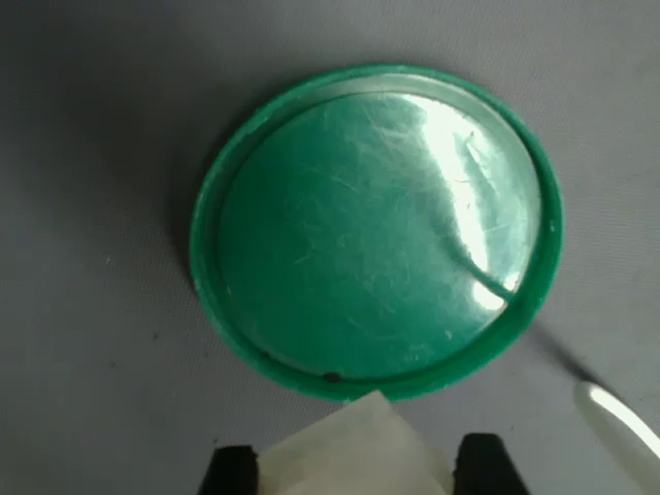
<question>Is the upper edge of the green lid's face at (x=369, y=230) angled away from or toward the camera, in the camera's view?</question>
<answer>Toward.</answer>
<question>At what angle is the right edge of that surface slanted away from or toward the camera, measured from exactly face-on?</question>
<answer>Away by 7°.</answer>
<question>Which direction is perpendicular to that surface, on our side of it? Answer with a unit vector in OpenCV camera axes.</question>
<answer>[0.06, 0.41, -0.91]</answer>
